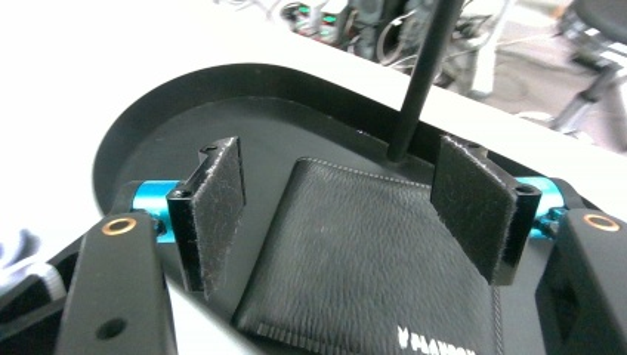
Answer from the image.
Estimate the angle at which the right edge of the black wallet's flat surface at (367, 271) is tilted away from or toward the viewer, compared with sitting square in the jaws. 3° away.
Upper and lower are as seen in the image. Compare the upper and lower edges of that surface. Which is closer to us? Lower.
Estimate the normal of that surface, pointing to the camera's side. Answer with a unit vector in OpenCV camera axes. x=0.05, y=-0.57, z=-0.82
